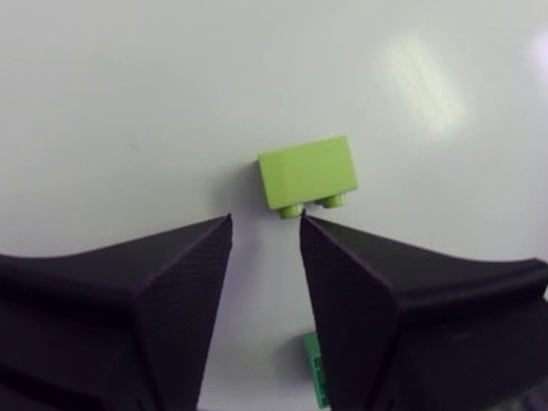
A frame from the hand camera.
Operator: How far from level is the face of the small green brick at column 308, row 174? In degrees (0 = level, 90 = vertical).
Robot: 3 degrees.
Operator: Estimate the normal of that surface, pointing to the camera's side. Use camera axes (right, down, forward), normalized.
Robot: x=0.02, y=0.10, z=-0.99
